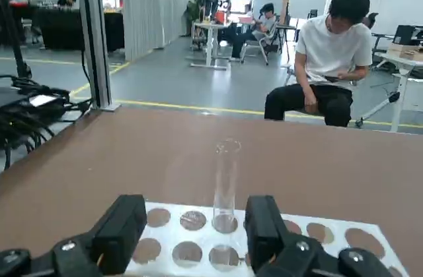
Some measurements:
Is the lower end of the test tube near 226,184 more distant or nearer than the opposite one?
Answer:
more distant
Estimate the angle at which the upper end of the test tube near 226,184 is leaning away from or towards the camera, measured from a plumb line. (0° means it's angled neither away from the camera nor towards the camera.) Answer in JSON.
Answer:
{"direction": "towards", "degrees": 5}
